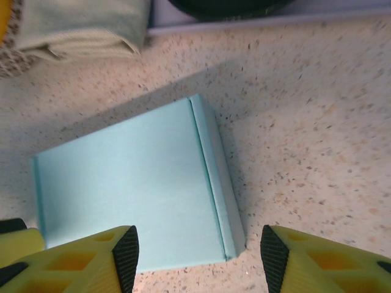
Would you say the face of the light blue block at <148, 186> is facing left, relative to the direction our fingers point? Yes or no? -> Yes
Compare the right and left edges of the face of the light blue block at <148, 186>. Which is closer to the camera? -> The right edge
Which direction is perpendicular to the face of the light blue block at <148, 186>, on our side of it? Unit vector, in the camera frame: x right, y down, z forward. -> x=-0.36, y=-0.09, z=-0.93
